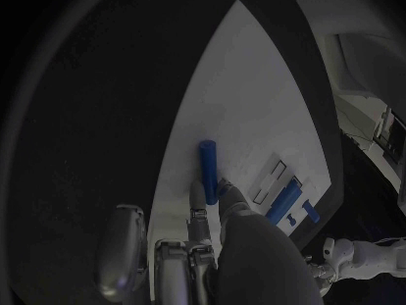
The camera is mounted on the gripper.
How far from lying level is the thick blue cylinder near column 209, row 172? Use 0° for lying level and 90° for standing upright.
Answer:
3 degrees
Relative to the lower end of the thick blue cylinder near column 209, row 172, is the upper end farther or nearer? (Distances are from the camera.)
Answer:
Nearer
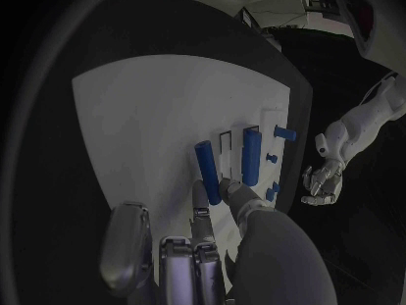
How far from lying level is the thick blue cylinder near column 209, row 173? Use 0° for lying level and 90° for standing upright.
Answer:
4 degrees
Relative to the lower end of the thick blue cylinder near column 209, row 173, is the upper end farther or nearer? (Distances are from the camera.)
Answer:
Nearer
